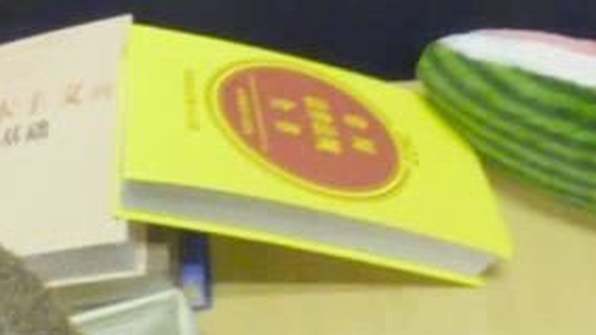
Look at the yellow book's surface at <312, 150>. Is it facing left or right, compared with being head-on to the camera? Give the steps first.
Normal (right, down, forward): x=0.38, y=-0.69, z=-0.62
Result: right
